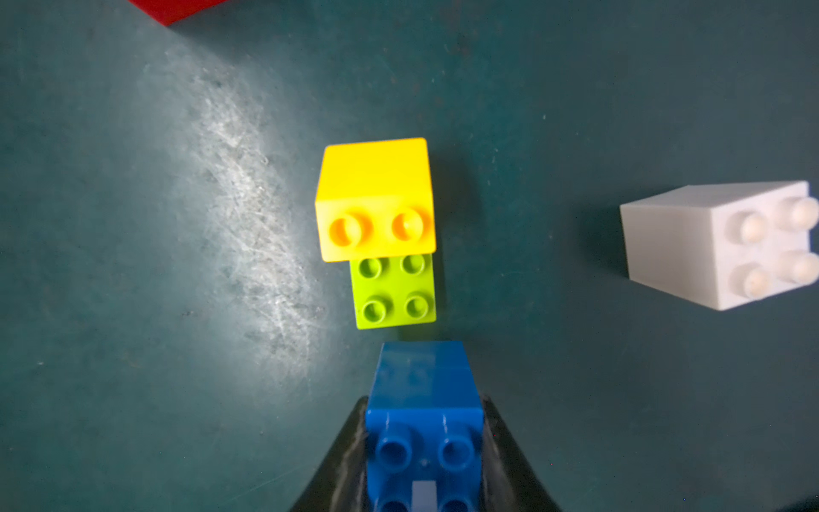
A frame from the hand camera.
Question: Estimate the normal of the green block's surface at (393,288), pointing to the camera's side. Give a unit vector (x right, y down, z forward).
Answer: x=0.07, y=0.26, z=-0.96

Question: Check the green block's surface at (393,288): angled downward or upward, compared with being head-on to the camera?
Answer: Downward

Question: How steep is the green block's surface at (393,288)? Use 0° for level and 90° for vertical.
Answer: 6°

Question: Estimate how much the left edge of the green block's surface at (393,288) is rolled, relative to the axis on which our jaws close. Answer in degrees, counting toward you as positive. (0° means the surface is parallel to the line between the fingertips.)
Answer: 5

